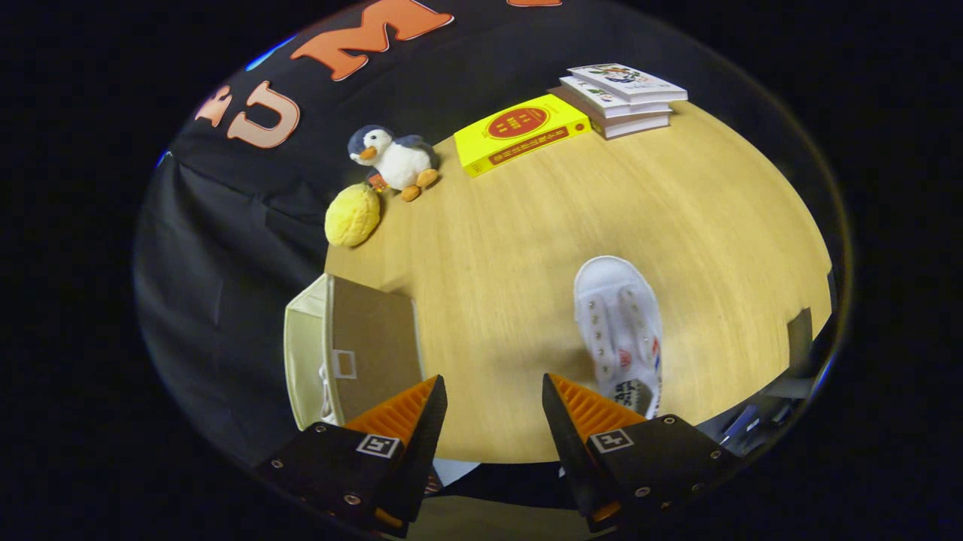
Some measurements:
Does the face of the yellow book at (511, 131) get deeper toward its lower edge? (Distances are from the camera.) No
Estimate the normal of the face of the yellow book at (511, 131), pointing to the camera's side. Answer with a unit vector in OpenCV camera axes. [-0.49, -0.30, -0.82]
